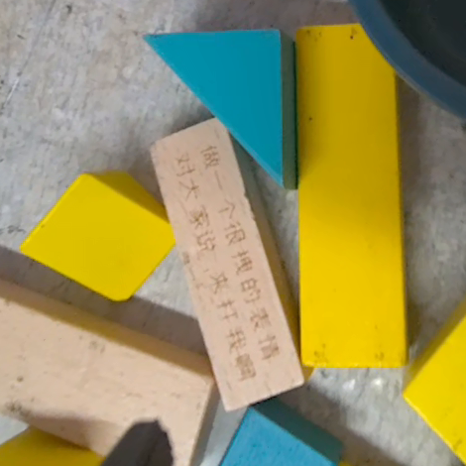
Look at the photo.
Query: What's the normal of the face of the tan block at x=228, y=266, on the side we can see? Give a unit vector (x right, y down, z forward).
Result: x=-0.27, y=0.06, z=-0.96
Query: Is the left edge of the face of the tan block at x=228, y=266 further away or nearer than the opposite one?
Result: Further away
